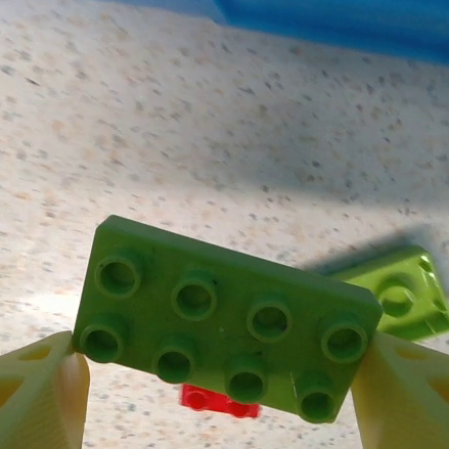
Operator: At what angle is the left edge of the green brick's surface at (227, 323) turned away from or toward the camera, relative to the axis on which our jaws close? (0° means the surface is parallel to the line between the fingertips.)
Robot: 4 deg away
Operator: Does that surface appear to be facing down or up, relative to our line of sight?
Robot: down
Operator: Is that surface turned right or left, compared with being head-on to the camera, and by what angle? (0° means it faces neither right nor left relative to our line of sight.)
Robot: 3 deg left
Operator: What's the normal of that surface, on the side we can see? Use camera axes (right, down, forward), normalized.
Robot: [-0.06, 0.23, -0.97]
